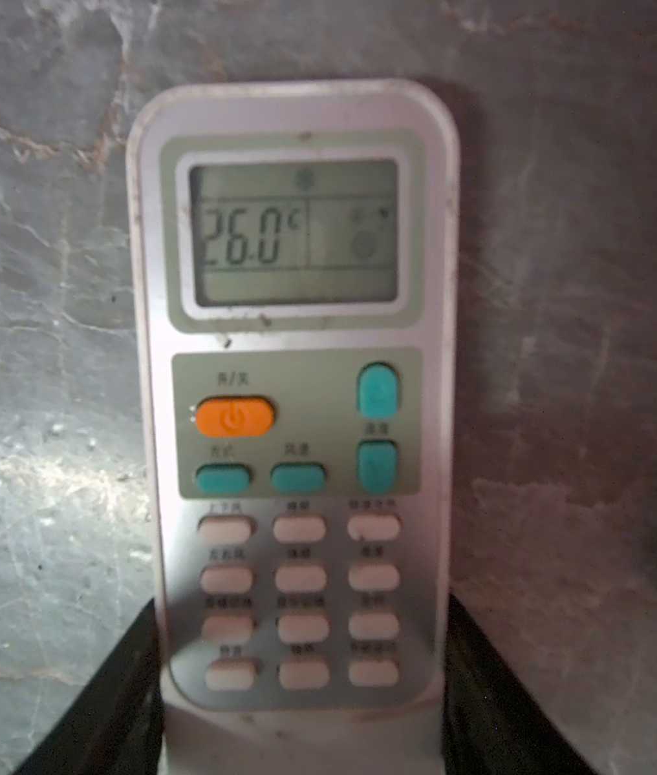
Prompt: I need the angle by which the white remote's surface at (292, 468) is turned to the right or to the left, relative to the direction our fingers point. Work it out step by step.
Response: Normal (right, down, forward): (0.06, 0.13, -0.99)
Fingers: (-0.08, -0.47, 0.88)
Result: left by 2 degrees

